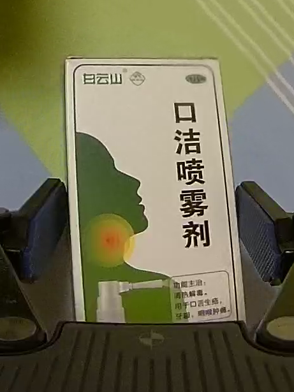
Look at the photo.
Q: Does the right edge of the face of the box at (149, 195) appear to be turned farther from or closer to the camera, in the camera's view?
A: Farther.
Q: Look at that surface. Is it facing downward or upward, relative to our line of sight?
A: Up.
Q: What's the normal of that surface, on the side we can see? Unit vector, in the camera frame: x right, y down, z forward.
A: x=0.13, y=-0.15, z=-0.98
